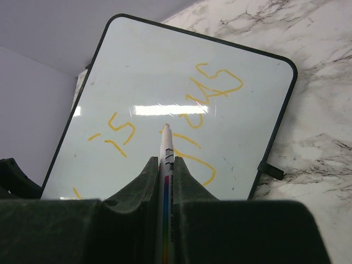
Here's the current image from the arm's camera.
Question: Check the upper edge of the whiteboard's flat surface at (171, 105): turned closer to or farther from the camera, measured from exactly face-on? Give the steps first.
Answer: Normal (right, down, forward): [-0.22, -0.13, -0.97]
Result: Farther from the camera.

